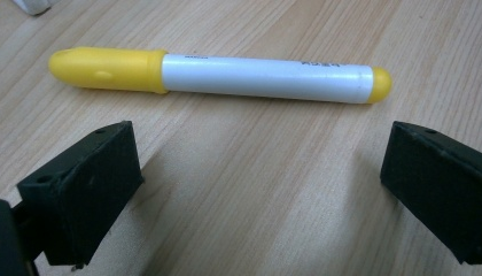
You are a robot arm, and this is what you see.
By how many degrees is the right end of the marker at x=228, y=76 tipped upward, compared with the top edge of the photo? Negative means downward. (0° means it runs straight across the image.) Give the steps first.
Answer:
Ends: right x=390, y=88; left x=49, y=64
Result: -4
